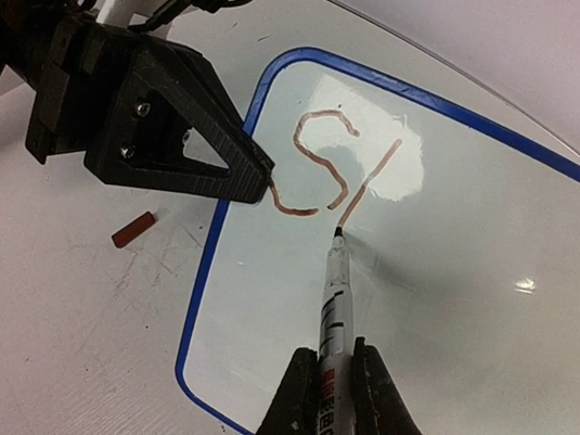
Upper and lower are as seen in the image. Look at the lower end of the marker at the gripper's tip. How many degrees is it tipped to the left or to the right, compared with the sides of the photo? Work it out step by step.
Ends: lower (335, 434); upper (338, 227)
Result: 1 degree left
